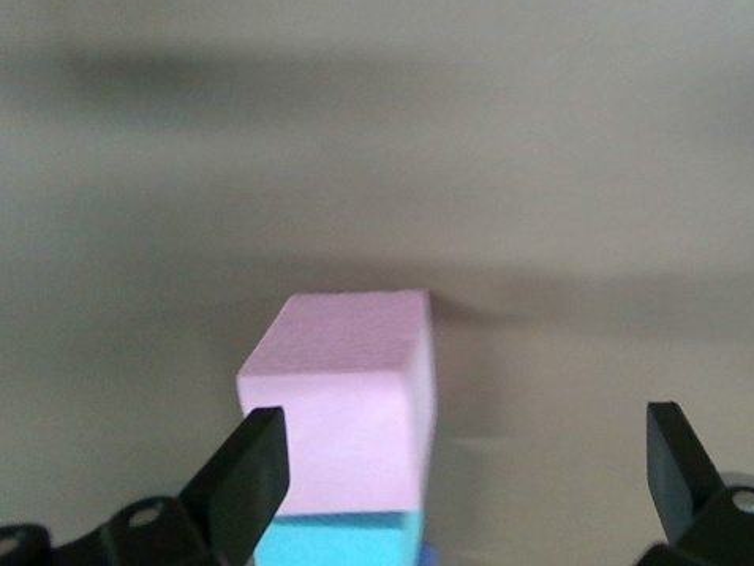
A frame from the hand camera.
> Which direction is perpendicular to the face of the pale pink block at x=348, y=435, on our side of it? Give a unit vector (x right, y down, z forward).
x=-0.17, y=0.40, z=-0.90
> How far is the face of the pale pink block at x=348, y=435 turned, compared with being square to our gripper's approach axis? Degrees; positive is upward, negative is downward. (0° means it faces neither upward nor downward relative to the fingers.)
-8
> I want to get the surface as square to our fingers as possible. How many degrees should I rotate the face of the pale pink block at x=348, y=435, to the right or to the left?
turn it to the left by 1 degree
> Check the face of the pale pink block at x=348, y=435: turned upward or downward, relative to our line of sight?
downward
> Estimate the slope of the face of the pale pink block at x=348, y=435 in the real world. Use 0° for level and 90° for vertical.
5 degrees
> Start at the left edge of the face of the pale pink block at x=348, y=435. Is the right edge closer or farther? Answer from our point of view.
closer
